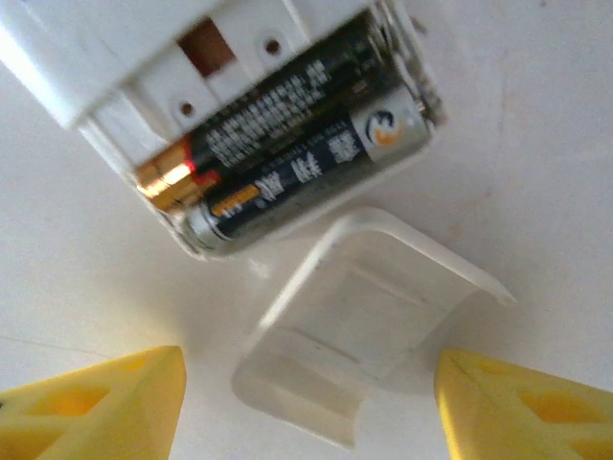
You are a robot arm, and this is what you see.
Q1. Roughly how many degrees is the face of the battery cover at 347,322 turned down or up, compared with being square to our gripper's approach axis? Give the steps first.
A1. Normal (right, down, forward): (-0.04, 0.45, -0.89)
Fingers: (0.01, -0.45, 0.89)
Result: 0°.

